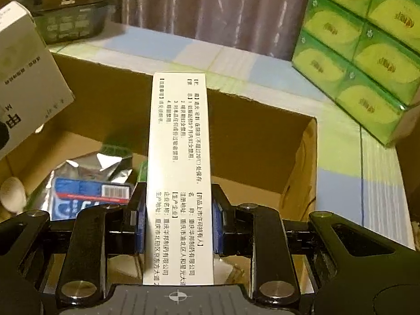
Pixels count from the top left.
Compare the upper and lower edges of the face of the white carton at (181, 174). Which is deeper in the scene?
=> upper
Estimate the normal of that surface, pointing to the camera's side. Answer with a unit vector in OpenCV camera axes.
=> (0.09, -0.45, -0.89)
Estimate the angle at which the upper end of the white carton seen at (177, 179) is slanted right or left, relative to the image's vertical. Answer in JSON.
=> {"direction": "left", "degrees": 1}
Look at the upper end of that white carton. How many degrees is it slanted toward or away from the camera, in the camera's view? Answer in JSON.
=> {"direction": "away", "degrees": 25}
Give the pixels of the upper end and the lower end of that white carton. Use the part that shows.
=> (176, 73) and (179, 285)
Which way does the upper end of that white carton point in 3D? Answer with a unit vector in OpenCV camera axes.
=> (-0.06, -0.89, 0.44)
